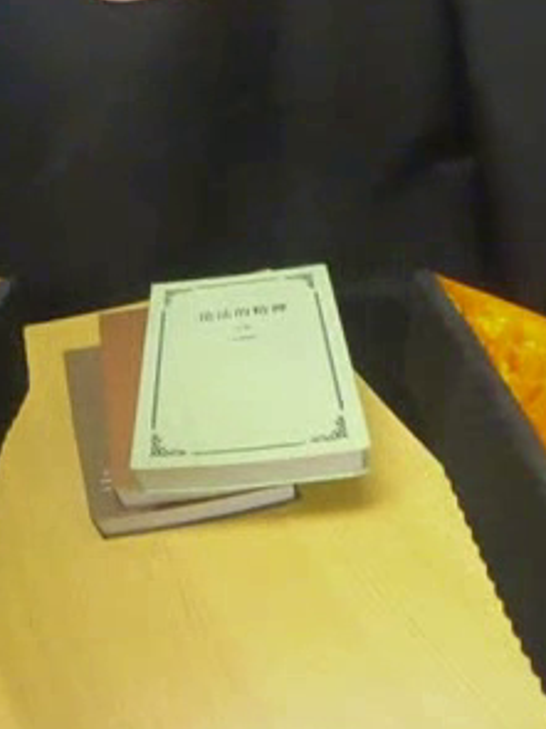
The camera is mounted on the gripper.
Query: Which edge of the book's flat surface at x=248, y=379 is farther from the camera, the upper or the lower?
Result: upper
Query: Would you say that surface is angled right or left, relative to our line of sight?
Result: left
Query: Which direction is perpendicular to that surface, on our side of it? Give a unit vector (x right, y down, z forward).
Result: x=-0.24, y=-0.67, z=-0.70
